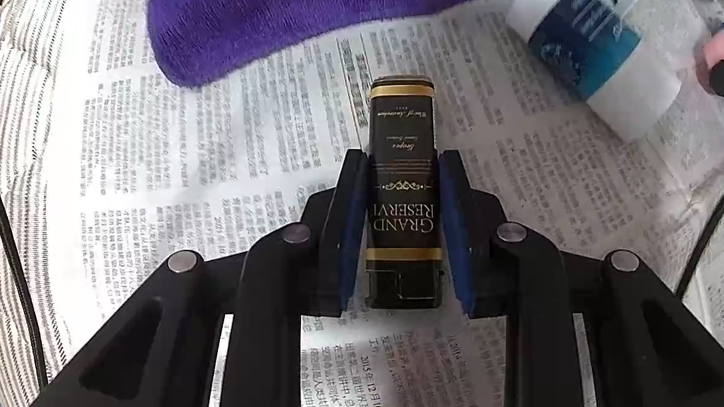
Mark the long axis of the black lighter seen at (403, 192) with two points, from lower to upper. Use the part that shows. (406, 308) and (401, 75)
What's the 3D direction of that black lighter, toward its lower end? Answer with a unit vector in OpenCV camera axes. [-0.01, 0.99, -0.13]
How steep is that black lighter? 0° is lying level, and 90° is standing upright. 0°
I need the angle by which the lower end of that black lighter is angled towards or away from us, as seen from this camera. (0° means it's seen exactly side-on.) 10° towards us
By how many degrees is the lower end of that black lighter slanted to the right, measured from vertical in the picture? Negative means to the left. 1
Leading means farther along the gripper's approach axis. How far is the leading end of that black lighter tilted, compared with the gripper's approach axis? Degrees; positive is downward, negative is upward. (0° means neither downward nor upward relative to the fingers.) -46
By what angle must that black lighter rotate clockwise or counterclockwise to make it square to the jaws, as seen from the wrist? turn it 2° clockwise
